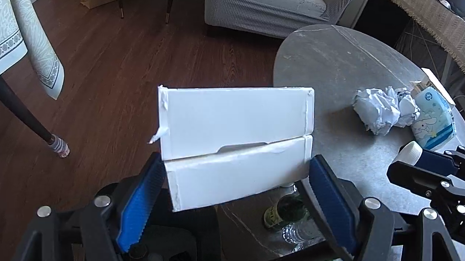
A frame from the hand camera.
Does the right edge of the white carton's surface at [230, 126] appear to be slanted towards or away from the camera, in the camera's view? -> Away.
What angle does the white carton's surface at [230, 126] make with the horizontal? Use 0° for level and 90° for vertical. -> 39 deg.
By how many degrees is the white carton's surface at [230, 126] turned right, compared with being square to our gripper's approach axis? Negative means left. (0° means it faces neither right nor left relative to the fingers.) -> 20
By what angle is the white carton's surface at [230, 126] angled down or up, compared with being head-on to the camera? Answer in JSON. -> {"direction": "down", "degrees": 4}
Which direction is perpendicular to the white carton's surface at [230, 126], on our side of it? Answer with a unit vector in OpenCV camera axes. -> x=0.32, y=0.08, z=-0.94
